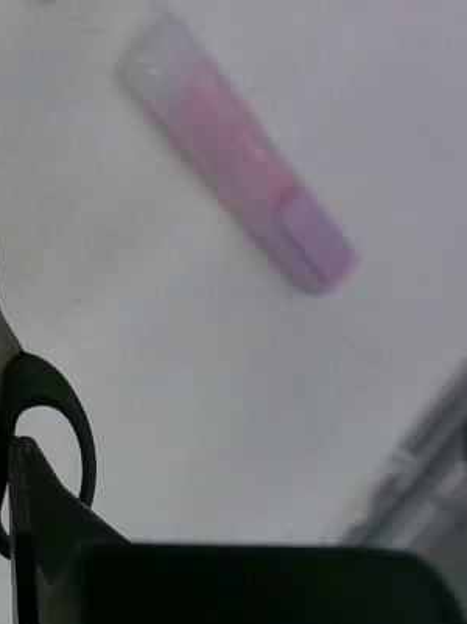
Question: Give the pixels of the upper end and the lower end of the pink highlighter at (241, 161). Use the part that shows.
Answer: (143, 35) and (335, 287)

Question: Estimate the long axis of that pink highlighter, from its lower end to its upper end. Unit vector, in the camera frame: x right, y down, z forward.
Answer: x=-0.54, y=-0.65, z=-0.54

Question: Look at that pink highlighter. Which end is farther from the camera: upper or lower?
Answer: The lower end

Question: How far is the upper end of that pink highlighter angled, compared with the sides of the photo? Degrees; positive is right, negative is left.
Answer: -37

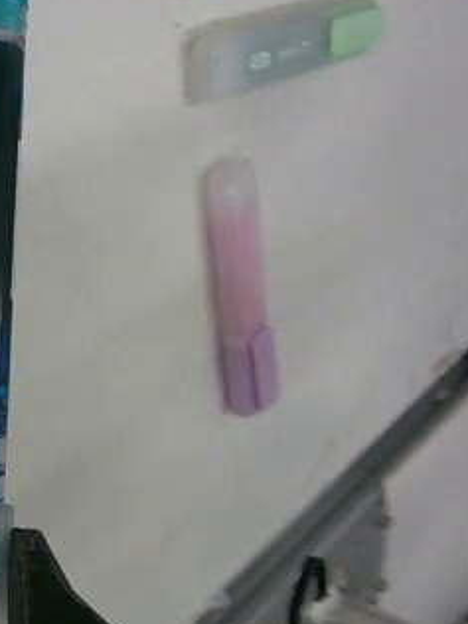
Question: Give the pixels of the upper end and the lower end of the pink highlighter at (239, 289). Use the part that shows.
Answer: (223, 158) and (253, 415)

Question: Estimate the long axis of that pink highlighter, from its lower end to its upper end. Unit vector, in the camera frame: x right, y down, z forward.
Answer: x=-0.13, y=-0.89, z=-0.43

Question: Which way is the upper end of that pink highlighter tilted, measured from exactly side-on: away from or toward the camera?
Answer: Toward the camera

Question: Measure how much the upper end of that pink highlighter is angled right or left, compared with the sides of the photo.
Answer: Left by 7°

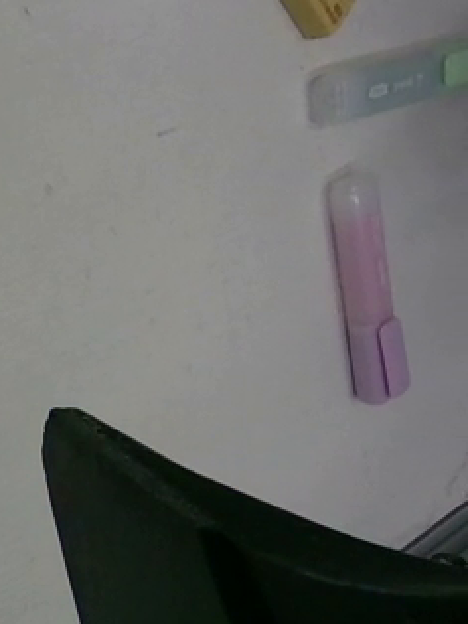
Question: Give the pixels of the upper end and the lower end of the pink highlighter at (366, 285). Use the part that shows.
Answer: (349, 168) and (383, 403)

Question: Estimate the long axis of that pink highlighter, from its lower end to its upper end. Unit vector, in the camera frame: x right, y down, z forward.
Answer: x=-0.17, y=-0.91, z=-0.37

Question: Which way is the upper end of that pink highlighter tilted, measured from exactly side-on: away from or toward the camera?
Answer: Toward the camera

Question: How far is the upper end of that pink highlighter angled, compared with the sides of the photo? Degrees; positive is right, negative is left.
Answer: -8

